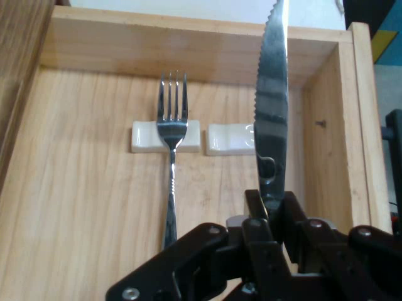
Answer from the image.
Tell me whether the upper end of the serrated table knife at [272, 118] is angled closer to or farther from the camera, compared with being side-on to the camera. Closer to the camera
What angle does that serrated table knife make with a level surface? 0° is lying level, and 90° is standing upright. 39 deg
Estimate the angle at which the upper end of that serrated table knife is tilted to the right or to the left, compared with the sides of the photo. 1 deg to the right
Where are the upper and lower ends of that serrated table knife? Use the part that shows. [274, 0] and [270, 229]
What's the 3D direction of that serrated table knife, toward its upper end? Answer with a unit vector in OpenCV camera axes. [-0.04, -0.96, -0.28]
